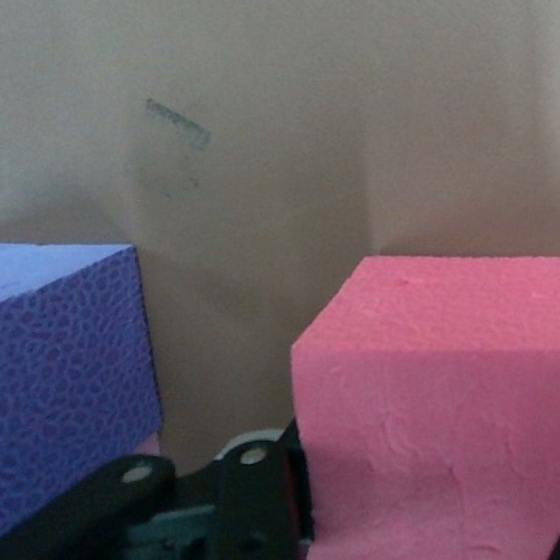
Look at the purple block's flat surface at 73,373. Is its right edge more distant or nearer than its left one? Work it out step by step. Normal (right, down, forward): x=0.91, y=0.03, z=-0.42
Result: more distant
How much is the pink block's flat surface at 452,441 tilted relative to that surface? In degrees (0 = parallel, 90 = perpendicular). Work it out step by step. Normal (right, down, forward): x=-0.36, y=0.31, z=-0.88
Other normal: x=0.91, y=0.03, z=-0.42
Result: 87°
